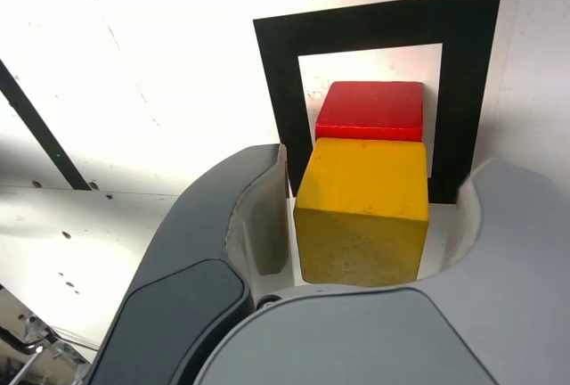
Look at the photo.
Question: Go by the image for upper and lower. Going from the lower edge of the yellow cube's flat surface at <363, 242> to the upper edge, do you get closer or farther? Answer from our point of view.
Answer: Closer

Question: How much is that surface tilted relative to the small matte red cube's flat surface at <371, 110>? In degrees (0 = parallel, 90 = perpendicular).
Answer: 85°

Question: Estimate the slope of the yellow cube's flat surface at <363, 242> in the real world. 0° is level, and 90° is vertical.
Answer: 4°

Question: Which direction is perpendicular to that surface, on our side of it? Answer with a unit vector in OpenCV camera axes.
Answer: [-0.25, 0.60, -0.76]

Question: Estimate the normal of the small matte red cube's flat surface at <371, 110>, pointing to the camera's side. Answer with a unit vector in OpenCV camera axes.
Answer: [-0.12, -0.73, -0.67]

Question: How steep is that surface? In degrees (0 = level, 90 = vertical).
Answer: 89°

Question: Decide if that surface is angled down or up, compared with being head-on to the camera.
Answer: Up

